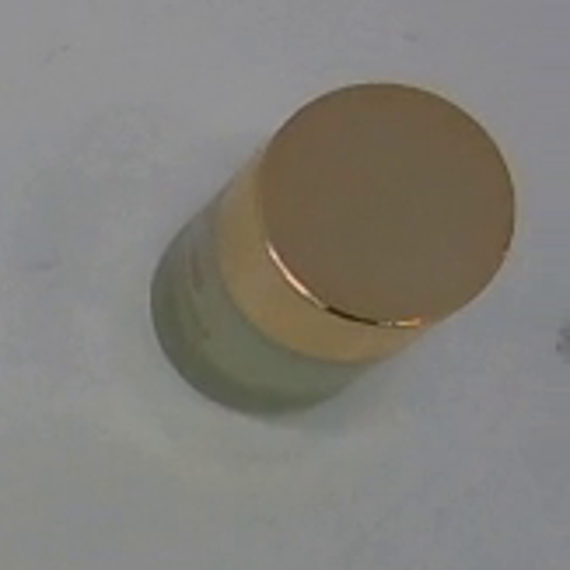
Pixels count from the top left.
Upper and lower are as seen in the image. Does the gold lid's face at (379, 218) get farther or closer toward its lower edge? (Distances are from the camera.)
Closer

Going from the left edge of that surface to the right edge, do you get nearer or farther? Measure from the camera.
Farther

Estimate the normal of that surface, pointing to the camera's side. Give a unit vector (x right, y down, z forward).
[0.47, -0.41, -0.78]

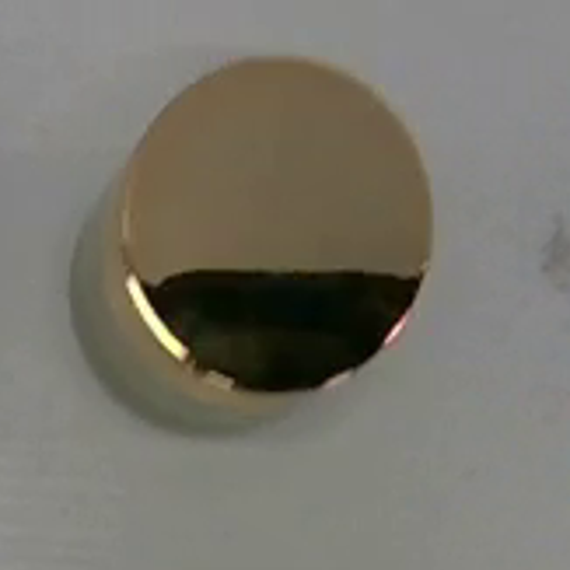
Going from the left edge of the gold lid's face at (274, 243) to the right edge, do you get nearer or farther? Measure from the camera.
Farther

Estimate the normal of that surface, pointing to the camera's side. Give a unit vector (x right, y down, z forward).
[0.32, -0.22, -0.92]

